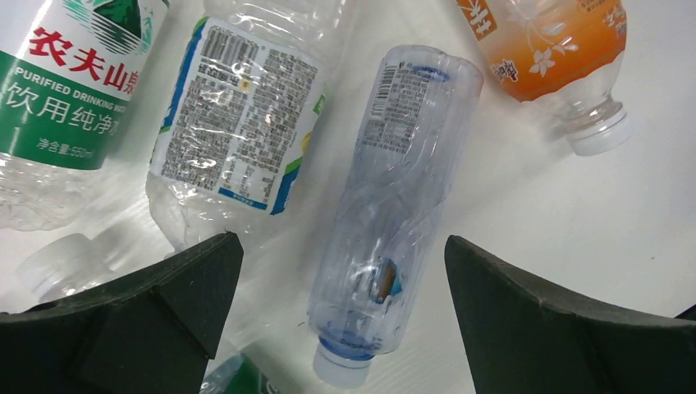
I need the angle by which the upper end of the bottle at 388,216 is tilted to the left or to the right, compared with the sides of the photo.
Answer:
16 degrees right
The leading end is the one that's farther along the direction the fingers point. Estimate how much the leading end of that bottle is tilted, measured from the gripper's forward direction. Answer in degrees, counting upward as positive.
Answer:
49
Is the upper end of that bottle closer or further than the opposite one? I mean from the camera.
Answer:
closer
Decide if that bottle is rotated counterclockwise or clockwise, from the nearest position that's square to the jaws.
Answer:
CW
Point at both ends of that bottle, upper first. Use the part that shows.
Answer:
436,49 and 339,386
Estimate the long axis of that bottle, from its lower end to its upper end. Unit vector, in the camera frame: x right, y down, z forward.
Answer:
[0.25, -0.95, -0.16]
